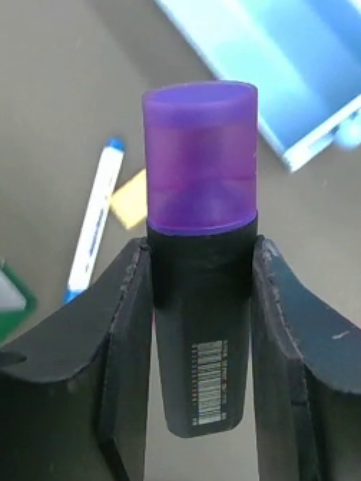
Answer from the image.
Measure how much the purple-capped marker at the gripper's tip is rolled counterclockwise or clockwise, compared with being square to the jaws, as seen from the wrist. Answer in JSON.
{"direction": "none", "degrees": 0}
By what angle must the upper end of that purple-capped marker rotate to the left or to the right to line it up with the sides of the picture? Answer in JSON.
{"turn": "right", "degrees": 1}
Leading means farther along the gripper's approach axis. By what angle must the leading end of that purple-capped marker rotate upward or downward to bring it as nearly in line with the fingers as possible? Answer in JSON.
{"turn": "down", "degrees": 63}
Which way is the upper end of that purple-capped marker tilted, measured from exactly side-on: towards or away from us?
Towards.
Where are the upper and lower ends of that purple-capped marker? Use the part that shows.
<200, 82> and <205, 435>
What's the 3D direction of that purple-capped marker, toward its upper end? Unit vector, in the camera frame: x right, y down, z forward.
x=-0.03, y=-0.88, z=-0.48
